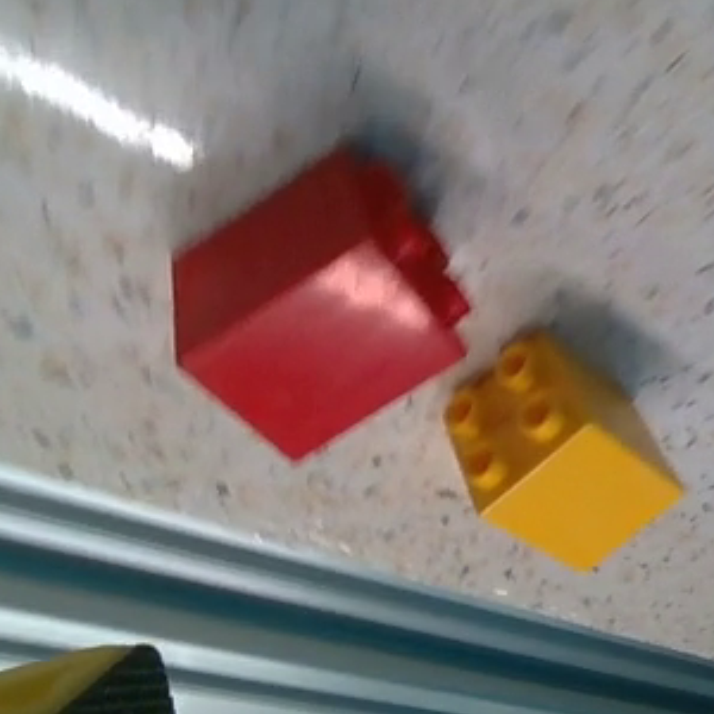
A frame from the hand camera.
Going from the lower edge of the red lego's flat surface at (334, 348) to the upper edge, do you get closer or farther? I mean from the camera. closer
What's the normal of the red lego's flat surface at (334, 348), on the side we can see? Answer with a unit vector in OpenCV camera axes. (0.15, 0.61, -0.78)
